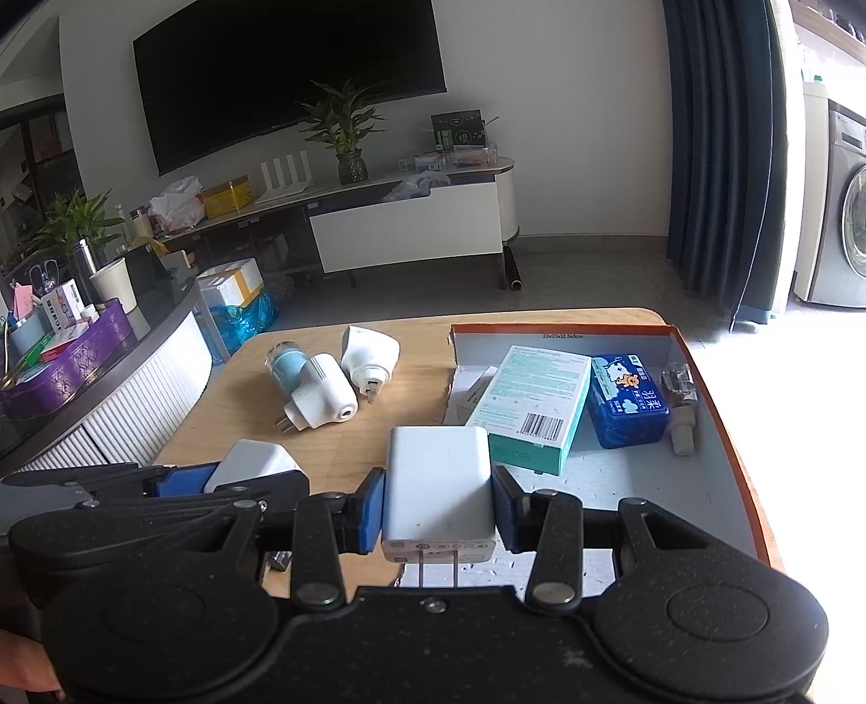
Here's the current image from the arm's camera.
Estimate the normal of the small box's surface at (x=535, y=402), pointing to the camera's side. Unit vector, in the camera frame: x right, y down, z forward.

(-0.20, -0.80, -0.57)

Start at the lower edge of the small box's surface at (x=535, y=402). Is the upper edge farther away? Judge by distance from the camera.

Yes

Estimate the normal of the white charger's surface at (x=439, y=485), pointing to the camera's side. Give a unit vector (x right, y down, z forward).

(-0.03, -0.73, -0.68)

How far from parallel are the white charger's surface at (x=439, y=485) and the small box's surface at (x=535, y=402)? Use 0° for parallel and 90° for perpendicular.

12°

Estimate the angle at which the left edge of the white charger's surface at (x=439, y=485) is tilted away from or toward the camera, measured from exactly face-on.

Away by 1°

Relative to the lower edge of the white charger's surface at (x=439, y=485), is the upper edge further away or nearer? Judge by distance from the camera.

Further away

